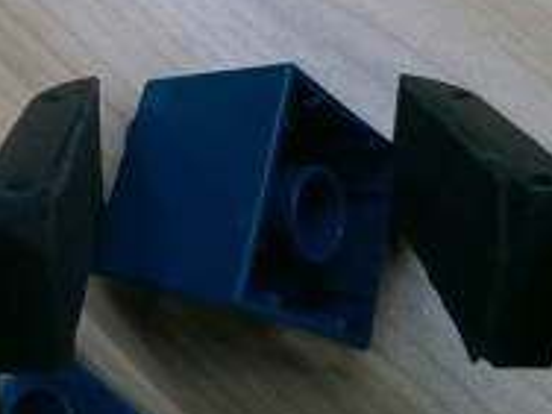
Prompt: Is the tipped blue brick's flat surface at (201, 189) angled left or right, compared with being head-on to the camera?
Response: Left.

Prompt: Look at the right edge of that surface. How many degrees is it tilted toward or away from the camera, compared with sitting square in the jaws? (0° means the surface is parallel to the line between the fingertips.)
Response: 36° toward the camera.

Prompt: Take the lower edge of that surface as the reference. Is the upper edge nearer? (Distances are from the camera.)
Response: No.

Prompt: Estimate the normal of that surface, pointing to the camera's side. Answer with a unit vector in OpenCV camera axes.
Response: x=-0.49, y=-0.32, z=-0.81

